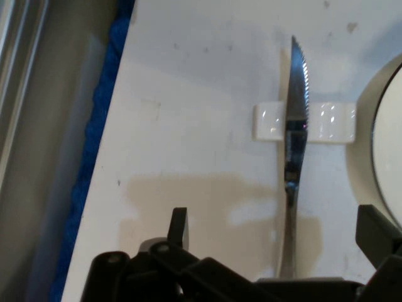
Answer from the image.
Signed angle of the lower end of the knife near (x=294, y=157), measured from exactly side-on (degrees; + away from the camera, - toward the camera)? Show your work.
Ends: lower (x=287, y=278); upper (x=301, y=35)
Axis, upper to lower (right, down, forward): (-0.03, 0.99, 0.12)
Result: 8
